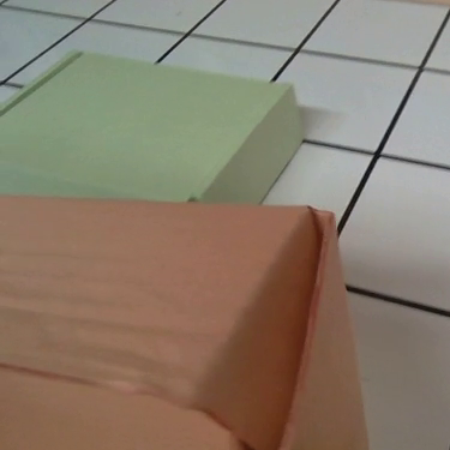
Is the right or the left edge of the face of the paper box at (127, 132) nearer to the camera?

the right edge

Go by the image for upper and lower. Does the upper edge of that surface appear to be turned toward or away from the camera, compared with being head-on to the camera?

away from the camera

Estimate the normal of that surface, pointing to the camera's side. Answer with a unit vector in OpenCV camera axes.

x=-0.28, y=-0.67, z=-0.69

